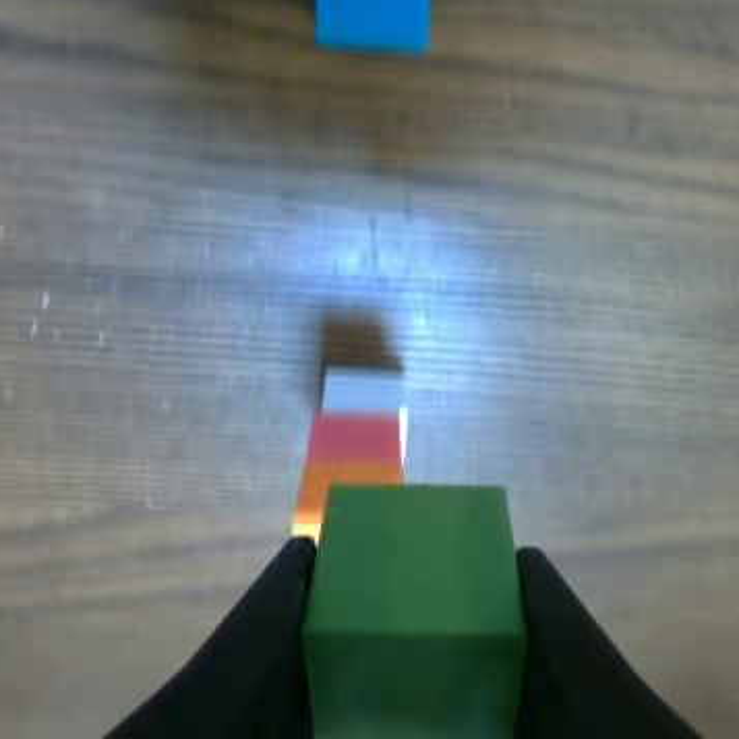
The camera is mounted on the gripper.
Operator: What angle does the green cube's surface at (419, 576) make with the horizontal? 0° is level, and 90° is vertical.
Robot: 83 degrees.
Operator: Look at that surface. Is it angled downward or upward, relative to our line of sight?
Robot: Up.
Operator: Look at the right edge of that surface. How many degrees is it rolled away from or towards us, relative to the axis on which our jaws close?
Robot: 0 degrees.
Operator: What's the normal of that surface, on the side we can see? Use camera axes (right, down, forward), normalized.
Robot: [-0.01, -0.83, -0.55]
